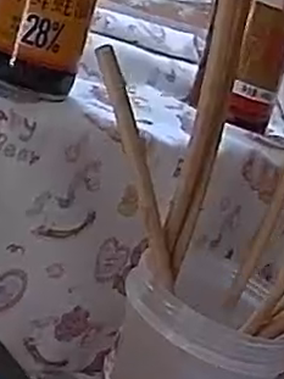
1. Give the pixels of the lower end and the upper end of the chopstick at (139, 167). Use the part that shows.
(166, 291) and (102, 46)
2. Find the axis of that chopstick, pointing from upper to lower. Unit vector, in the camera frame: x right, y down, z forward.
x=0.24, y=0.82, z=0.52
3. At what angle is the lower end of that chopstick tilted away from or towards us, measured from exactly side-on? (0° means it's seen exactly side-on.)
31 degrees away from us
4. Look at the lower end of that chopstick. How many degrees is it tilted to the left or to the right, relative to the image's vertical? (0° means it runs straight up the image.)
15 degrees to the right
